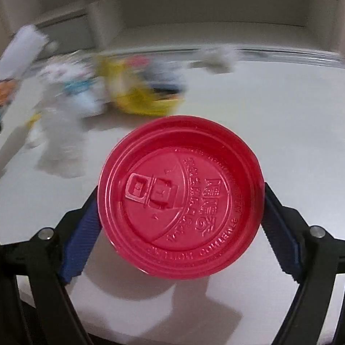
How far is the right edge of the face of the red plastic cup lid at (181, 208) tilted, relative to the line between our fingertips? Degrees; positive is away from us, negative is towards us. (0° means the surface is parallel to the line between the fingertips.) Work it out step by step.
Normal (right, down, forward): [-0.01, -0.32, -0.95]
Line between the fingertips: [1.00, 0.01, -0.04]
Result: 2

